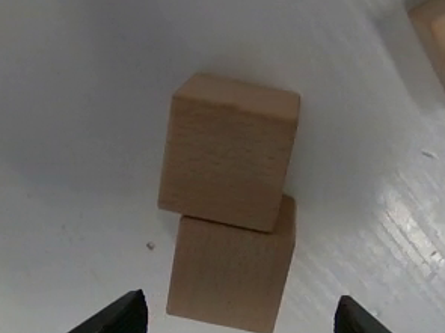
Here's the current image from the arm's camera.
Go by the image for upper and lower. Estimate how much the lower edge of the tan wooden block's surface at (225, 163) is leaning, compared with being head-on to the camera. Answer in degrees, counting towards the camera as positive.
-20
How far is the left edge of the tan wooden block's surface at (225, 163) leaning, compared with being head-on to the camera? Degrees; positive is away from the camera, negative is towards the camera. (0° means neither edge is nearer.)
7
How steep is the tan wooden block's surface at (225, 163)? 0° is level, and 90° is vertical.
1 degree
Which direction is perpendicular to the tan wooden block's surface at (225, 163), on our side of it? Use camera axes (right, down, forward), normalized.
x=-0.11, y=0.34, z=-0.93
